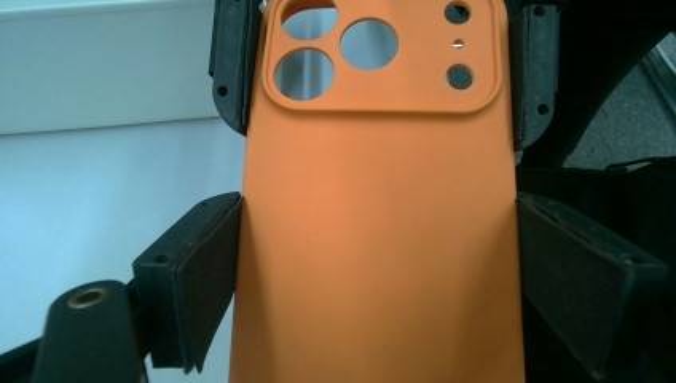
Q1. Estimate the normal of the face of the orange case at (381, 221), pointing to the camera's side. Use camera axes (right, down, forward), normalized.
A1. [-0.04, -0.13, -0.99]

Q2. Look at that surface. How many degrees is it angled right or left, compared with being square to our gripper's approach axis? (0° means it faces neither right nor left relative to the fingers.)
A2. Left by 3°

